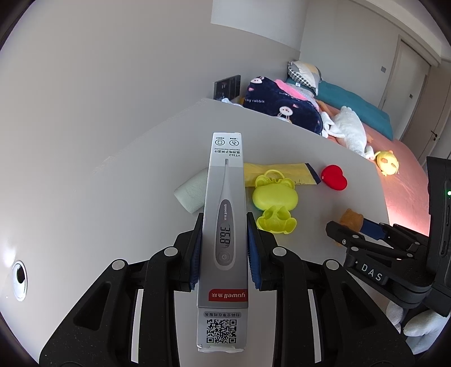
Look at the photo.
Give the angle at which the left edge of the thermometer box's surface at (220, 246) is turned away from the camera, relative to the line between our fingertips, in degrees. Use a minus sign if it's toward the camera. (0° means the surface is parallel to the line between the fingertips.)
-3

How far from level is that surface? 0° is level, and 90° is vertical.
7 degrees.

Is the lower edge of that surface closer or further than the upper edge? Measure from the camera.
Closer.

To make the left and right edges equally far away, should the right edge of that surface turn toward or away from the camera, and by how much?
Turn it toward the camera by 2 degrees.

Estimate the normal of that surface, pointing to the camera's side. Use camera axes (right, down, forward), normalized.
x=0.06, y=-0.58, z=-0.81

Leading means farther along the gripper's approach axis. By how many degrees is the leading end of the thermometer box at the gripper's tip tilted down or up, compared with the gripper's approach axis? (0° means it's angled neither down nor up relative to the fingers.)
Up by 38 degrees.

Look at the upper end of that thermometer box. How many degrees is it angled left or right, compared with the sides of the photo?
Right by 1 degree.

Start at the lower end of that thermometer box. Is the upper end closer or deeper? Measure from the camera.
Deeper.

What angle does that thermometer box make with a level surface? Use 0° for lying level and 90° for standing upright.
7 degrees.

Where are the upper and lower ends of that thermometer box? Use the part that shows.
(226, 132) and (222, 352)

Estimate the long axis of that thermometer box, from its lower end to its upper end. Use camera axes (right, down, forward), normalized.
x=0.02, y=-0.81, z=0.58

